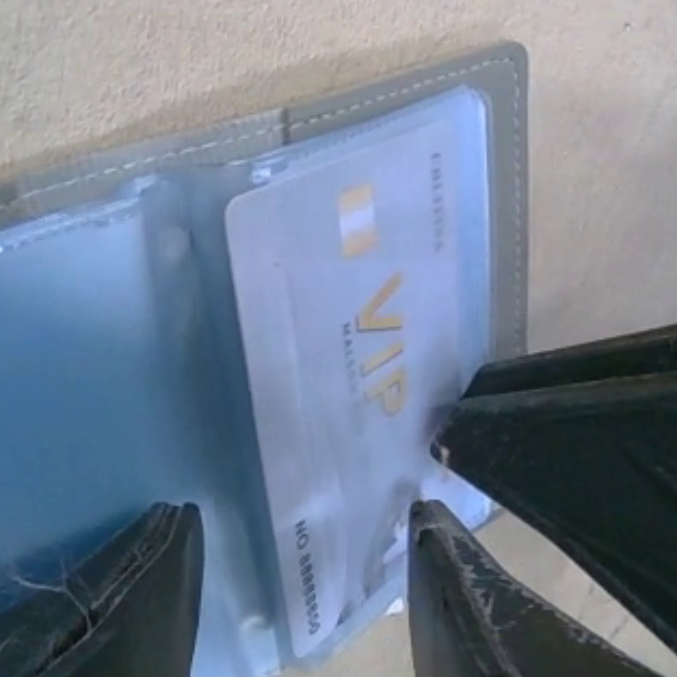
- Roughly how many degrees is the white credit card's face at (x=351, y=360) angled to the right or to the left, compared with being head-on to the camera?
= 46 deg right
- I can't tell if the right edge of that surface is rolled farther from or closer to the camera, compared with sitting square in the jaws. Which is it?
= Farther
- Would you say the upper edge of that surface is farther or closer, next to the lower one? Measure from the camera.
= Closer
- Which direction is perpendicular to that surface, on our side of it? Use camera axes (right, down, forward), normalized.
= (0.69, 0.20, -0.70)
